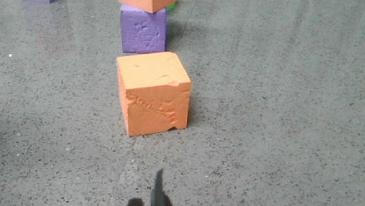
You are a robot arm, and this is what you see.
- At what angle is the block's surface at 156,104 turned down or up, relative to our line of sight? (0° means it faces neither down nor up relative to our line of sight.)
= 37 deg down
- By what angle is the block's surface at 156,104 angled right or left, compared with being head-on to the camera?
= 17 deg right
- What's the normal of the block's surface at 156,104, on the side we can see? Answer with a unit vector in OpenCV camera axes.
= x=0.29, y=0.59, z=-0.75
